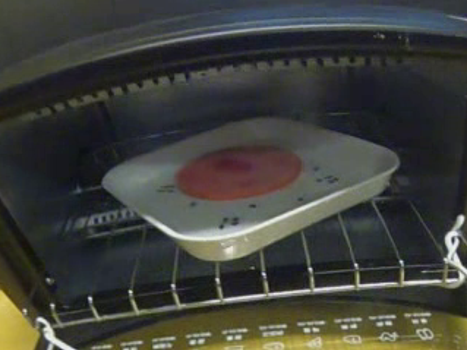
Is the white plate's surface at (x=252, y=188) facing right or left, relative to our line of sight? Left
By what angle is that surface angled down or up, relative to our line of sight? 57° up
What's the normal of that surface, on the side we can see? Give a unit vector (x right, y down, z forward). (-0.16, -0.85, -0.50)
